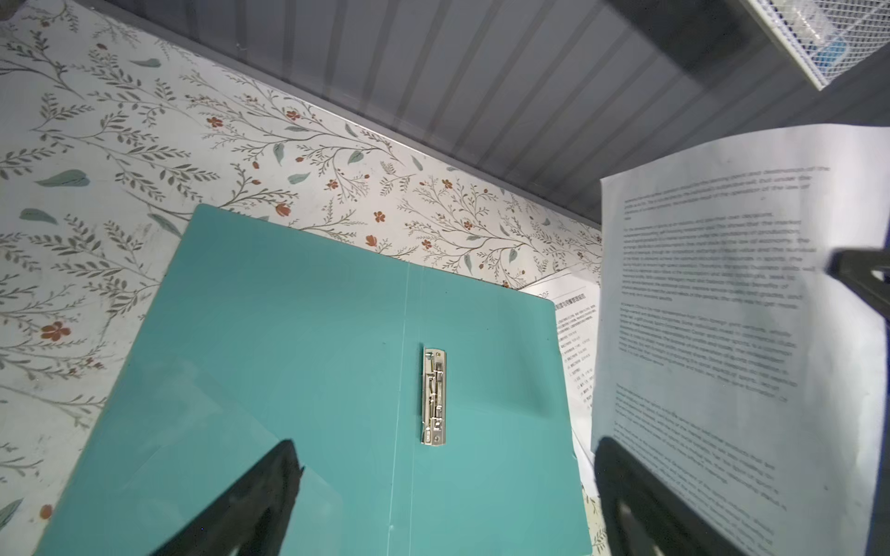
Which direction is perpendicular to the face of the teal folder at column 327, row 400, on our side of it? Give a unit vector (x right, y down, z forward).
(0.46, -0.42, -0.78)

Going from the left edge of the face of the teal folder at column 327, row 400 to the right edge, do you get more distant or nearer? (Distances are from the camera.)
more distant

